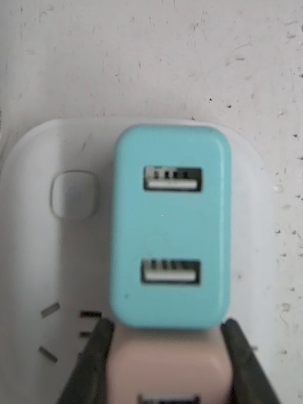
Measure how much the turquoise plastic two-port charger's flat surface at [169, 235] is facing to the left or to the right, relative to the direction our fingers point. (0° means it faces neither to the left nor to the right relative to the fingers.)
1 degree right

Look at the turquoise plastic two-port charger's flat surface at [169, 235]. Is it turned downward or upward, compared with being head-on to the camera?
down

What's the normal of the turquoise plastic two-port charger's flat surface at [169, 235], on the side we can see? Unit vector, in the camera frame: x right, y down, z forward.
[-0.01, 0.12, -0.99]

